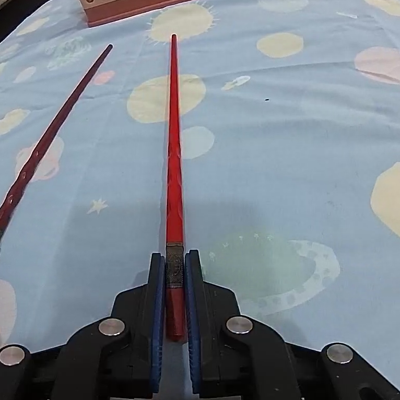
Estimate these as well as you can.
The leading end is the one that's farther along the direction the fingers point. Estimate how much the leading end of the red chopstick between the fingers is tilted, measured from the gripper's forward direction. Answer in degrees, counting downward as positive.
-35
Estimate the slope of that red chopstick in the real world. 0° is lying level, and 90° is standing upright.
2°.
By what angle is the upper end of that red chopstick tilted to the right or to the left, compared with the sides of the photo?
0°.
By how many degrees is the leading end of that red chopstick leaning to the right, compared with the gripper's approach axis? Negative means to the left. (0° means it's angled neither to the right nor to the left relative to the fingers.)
-1
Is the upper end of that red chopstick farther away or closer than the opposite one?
Farther away.
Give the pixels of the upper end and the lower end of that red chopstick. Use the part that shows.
[173, 35] and [175, 341]
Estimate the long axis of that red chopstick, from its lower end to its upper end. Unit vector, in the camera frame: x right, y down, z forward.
x=-0.05, y=-0.79, z=0.61
